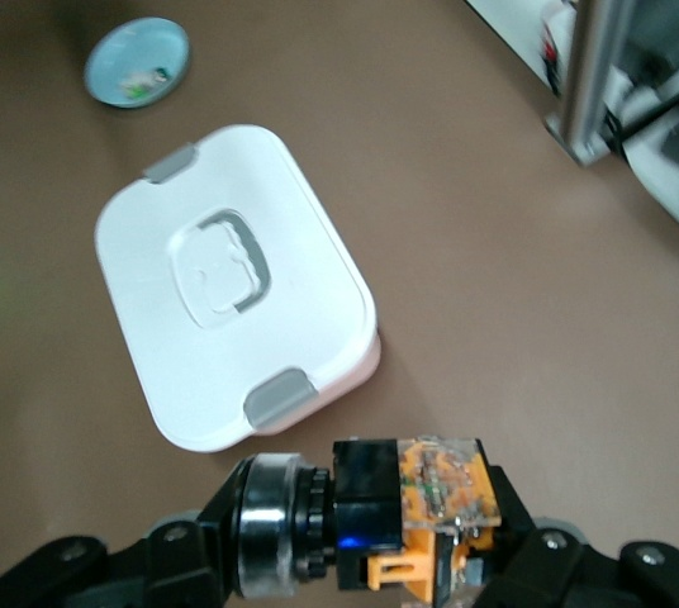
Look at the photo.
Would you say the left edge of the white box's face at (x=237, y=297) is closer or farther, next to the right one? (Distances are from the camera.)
farther
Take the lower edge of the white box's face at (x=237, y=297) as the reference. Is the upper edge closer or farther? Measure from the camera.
farther
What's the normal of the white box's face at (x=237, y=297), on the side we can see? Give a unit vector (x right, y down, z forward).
(-0.31, -0.32, -0.89)
